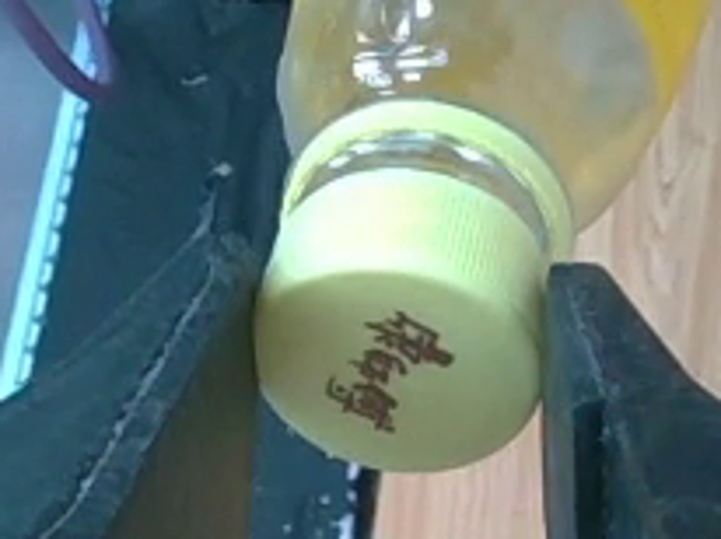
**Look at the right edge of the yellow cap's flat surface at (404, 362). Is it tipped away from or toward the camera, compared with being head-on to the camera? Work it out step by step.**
Normal (right, down, forward): x=-0.18, y=0.59, z=-0.79
Result: toward the camera

